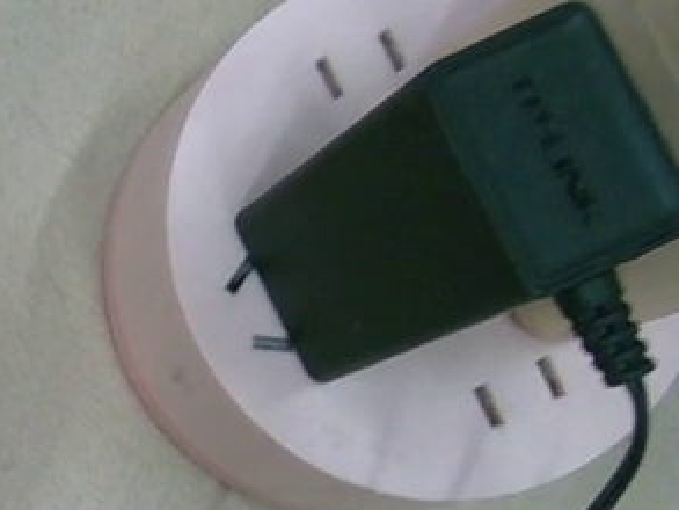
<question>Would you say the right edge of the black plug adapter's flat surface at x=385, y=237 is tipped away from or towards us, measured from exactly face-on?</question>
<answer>towards us</answer>
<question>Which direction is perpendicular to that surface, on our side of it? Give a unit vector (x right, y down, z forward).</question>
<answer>x=-0.74, y=0.33, z=-0.59</answer>
